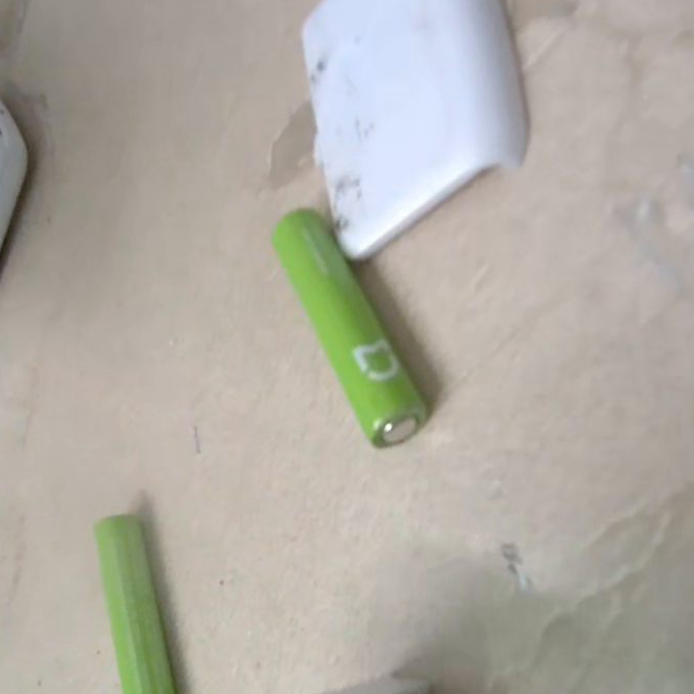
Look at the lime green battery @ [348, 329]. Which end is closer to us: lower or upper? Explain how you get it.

Ends: upper [289, 214]; lower [405, 440]
Axis, lower to upper (right, down, forward): x=-0.40, y=-0.74, z=0.54
Result: Lower

